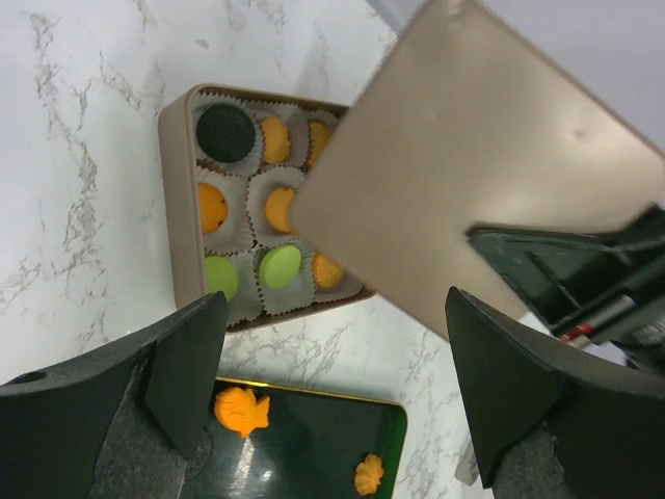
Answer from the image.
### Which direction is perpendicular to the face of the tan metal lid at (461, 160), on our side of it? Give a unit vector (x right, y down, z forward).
[-0.15, 0.34, -0.93]

